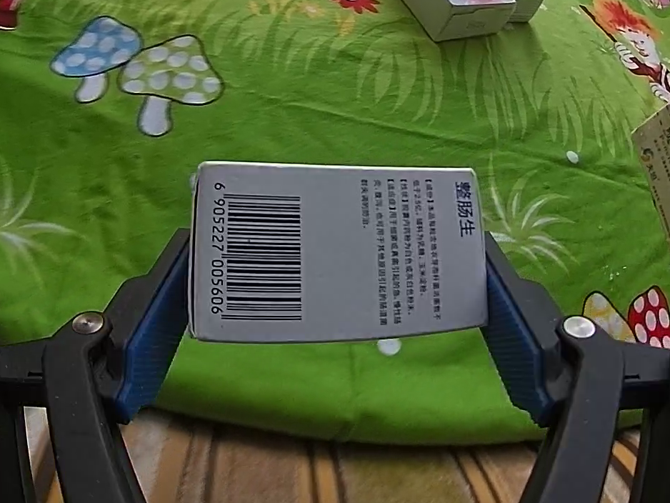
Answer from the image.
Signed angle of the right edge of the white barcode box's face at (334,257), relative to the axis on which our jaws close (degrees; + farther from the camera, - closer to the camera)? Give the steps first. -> Normal (right, down, forward): x=0.21, y=-0.10, z=-0.97
Line between the fingertips: x=1.00, y=0.00, z=0.02
Result: 11
